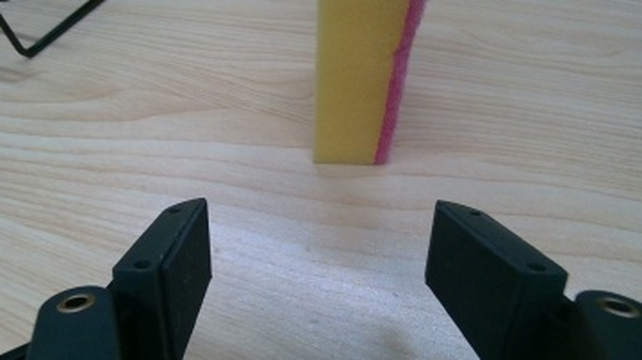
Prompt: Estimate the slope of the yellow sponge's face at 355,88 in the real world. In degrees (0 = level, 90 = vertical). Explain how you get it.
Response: Normal (right, down, forward): [-0.05, 0.78, -0.63]
Up: [0.02, -0.62, -0.78]
Result: 89 deg

